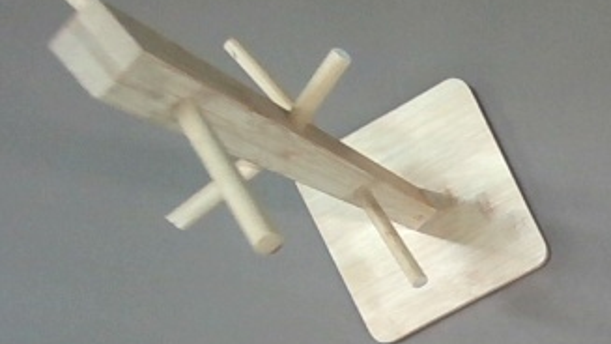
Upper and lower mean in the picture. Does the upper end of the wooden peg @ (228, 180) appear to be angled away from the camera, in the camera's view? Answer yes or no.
yes

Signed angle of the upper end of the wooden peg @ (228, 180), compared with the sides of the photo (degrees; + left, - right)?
32

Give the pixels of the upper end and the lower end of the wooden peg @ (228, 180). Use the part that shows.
(180, 102) and (272, 252)

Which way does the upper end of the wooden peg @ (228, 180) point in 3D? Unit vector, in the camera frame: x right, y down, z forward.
(-0.37, -0.60, 0.71)

